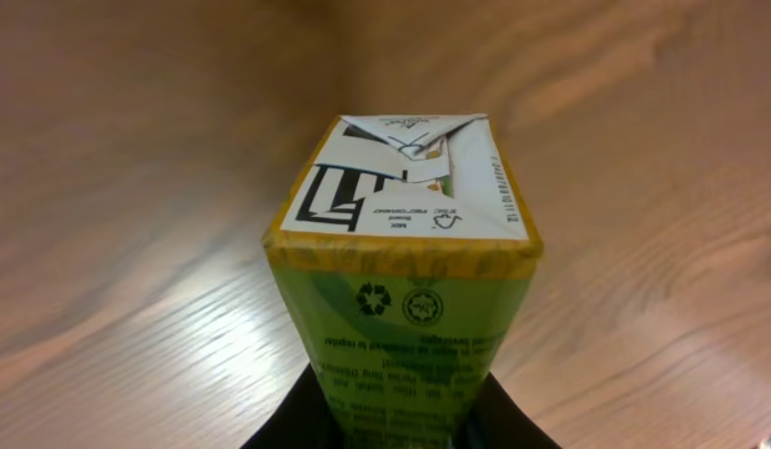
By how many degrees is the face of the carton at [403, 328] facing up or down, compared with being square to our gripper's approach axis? down by 3°
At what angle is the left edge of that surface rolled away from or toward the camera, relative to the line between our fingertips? away by 6°
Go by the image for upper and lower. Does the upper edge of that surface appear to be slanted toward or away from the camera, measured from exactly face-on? toward
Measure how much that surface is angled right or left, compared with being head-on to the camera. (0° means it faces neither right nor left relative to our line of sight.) left by 5°
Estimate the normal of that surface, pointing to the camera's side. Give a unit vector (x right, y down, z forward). [-0.10, 0.47, -0.88]
